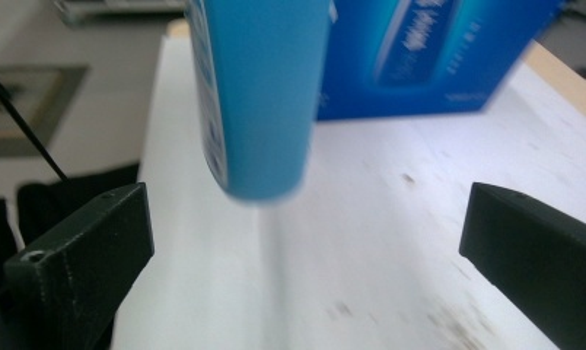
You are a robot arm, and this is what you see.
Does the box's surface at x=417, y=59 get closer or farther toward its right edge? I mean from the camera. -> Farther.
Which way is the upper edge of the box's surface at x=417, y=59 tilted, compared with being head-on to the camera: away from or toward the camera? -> Toward.
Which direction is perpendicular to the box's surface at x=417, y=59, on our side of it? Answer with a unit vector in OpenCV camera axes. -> (0.14, 0.79, -0.60)
